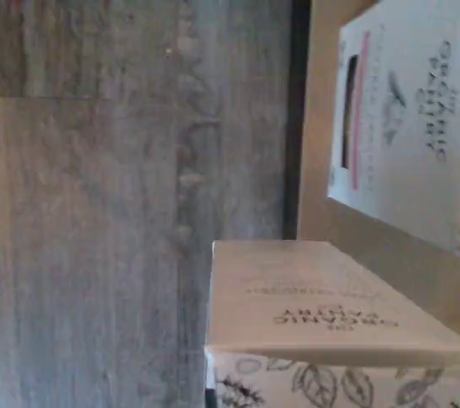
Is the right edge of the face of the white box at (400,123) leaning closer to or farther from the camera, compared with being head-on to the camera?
Closer to the camera

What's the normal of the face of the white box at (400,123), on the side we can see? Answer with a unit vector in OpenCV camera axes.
(-1.00, 0.00, -0.09)

